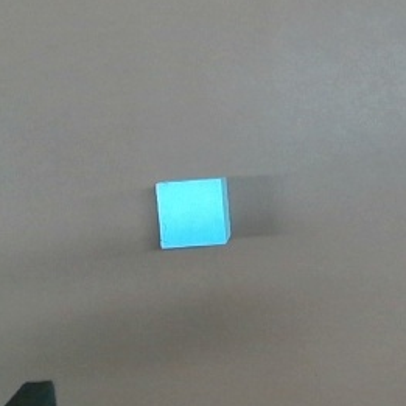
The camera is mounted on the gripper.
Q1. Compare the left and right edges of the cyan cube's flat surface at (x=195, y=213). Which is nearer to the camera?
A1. right

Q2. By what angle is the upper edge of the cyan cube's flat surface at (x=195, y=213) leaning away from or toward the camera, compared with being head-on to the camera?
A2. 3 degrees toward

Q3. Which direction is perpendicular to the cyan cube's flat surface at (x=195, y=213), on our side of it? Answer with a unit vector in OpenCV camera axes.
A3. [-0.13, 0.04, -0.99]

